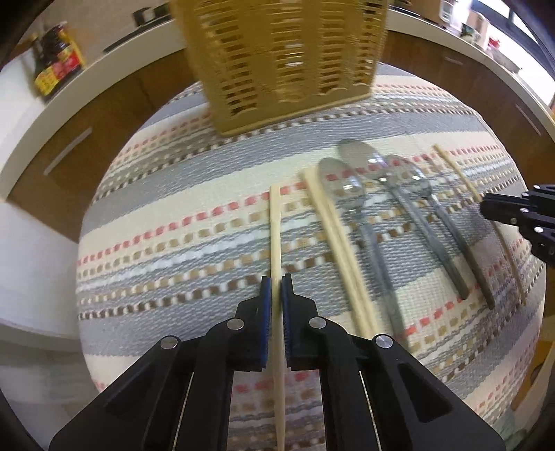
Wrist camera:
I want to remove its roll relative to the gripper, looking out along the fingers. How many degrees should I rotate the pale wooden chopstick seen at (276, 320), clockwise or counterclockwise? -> turn it clockwise by 2°
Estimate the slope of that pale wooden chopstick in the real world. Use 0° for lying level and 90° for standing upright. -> 1°
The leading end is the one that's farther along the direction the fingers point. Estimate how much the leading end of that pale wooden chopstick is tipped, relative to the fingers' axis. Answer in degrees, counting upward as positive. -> 54
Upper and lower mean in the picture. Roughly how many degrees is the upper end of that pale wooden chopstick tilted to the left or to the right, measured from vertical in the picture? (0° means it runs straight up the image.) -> to the left by 1°
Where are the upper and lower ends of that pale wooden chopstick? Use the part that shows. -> (274, 184) and (280, 450)
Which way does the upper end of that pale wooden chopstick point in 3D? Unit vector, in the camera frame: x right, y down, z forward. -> [-0.02, -0.93, 0.38]
